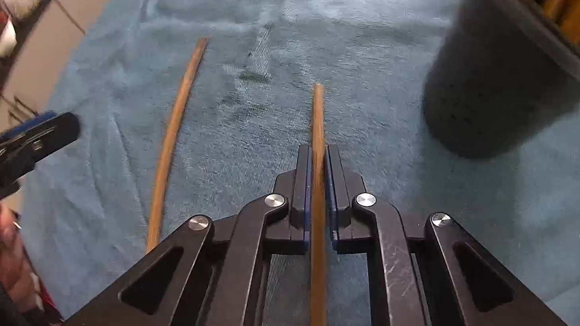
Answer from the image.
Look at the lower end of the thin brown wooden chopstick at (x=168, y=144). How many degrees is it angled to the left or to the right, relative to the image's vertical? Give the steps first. Ends: lower (x=152, y=254); upper (x=203, y=37)
Result: To the left by 13°.
